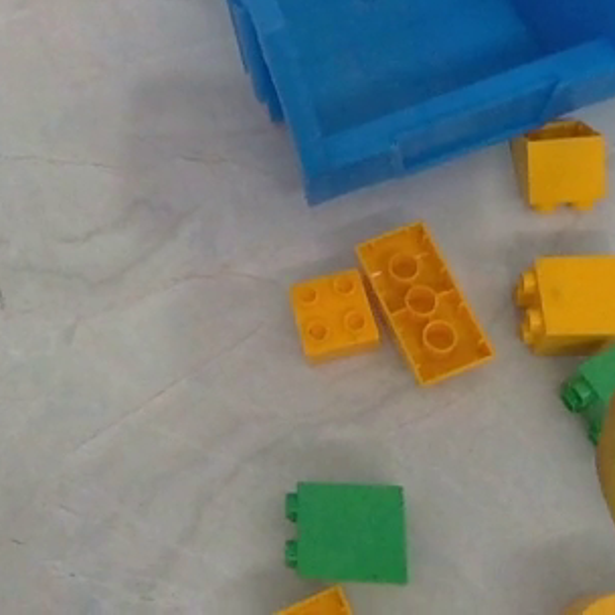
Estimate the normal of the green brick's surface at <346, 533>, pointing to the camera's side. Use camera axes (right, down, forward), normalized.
x=-0.06, y=-0.28, z=-0.96
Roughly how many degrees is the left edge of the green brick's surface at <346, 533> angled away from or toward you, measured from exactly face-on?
away from me by 1 degree
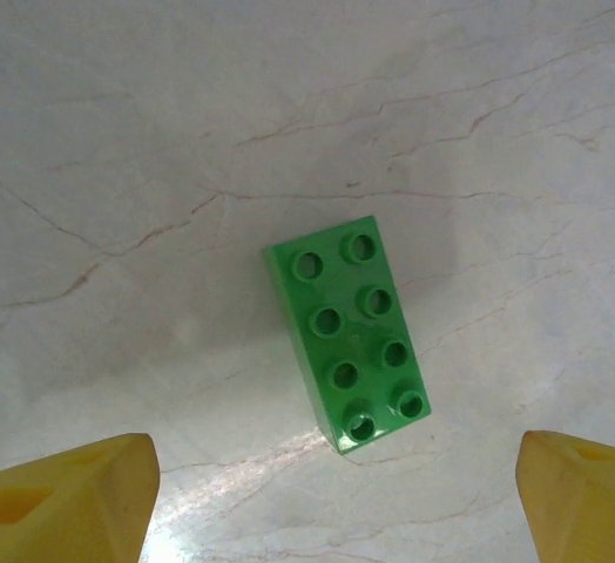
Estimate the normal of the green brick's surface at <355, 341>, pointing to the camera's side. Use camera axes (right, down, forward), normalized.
x=0.28, y=0.01, z=-0.96
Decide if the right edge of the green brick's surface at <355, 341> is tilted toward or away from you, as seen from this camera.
away from me
